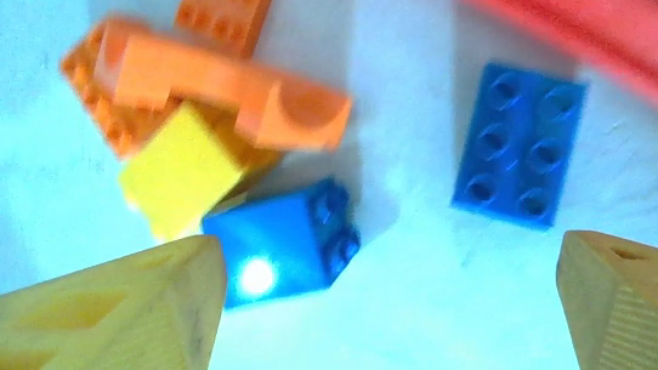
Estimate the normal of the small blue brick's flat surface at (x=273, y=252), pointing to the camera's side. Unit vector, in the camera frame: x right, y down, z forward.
(-0.31, 0.18, -0.93)
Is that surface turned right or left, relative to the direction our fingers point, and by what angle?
13 degrees left
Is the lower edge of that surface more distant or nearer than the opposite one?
more distant
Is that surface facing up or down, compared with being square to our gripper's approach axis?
up
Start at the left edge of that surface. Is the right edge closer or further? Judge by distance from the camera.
closer
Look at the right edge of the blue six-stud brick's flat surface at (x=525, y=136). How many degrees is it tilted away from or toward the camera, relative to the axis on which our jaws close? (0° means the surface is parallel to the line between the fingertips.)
11 degrees toward
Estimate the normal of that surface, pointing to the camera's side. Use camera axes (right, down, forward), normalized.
(-0.32, 0.16, -0.94)
